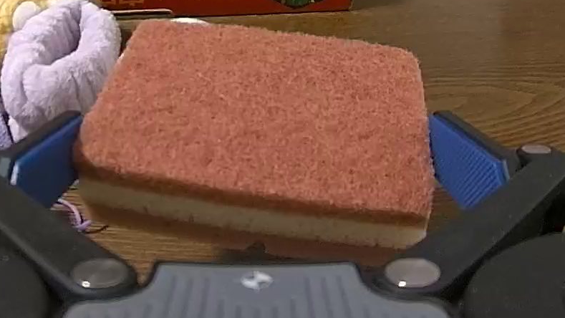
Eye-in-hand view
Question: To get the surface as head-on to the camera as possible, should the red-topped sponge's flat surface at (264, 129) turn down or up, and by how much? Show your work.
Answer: Normal (right, down, forward): (0.12, -0.64, -0.76)
Result: turn it down by 43 degrees

